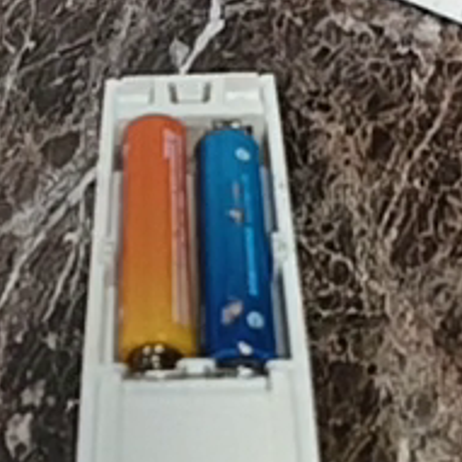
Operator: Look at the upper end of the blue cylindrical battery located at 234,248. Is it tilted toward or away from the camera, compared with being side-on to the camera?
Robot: away
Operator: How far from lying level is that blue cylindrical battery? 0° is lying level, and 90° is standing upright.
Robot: 14 degrees
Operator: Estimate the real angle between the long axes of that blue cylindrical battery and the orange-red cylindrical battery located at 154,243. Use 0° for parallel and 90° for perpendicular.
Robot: 1 degree
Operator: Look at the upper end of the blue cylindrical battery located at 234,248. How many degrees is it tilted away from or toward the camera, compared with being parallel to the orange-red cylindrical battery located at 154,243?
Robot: 0 degrees
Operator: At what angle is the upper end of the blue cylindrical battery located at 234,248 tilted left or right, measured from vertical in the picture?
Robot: left by 4 degrees
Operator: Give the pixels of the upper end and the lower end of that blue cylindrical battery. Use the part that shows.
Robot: 224,128 and 243,367
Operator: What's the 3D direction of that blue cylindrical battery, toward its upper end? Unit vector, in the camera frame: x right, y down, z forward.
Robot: x=-0.06, y=-0.76, z=0.65
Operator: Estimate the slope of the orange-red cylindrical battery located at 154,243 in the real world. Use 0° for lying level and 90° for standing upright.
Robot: 14 degrees
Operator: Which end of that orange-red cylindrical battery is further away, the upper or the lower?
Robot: upper
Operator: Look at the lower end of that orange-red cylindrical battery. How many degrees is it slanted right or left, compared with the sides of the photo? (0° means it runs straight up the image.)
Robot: right by 2 degrees
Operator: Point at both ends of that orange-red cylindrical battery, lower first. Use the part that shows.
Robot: 158,368 and 151,117
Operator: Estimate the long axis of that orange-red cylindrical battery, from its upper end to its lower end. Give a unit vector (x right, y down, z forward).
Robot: x=0.08, y=0.76, z=-0.64
